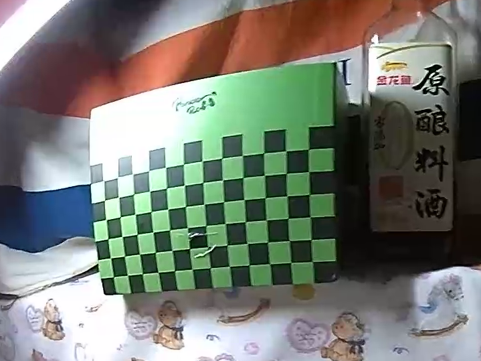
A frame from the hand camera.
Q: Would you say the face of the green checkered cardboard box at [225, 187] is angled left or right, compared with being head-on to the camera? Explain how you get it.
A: Normal (right, down, forward): [-0.33, 0.01, -0.95]
Result: left
